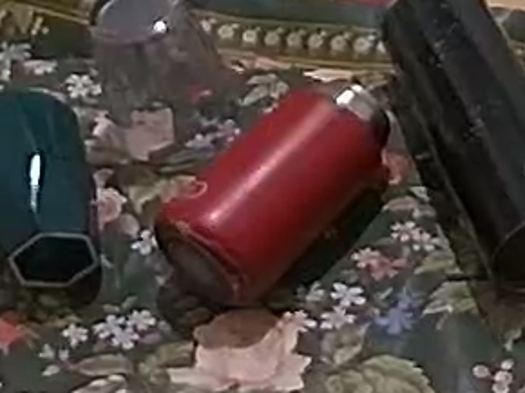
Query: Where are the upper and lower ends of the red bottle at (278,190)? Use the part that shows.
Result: (369,93) and (186,284)
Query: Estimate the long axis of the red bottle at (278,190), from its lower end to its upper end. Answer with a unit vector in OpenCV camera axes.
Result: (0.61, -0.66, 0.44)
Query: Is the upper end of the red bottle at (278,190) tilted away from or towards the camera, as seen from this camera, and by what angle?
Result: away by 27 deg
